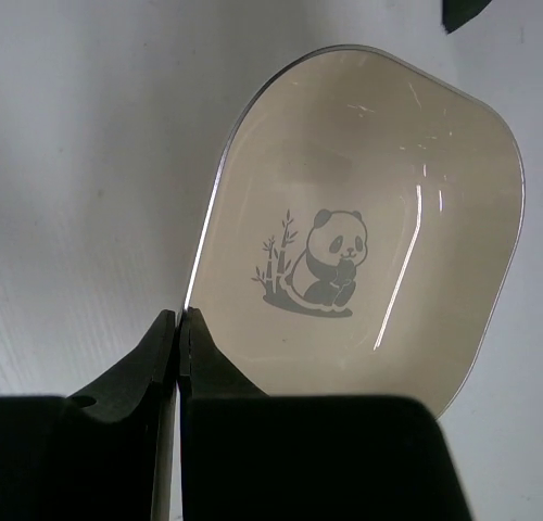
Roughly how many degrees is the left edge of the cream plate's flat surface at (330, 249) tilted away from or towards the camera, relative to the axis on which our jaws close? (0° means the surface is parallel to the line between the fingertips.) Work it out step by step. Normal (right, down, forward): [0.37, 0.17, -0.91]
Line between the fingertips: [0.99, -0.01, 0.16]
Result: towards by 12°
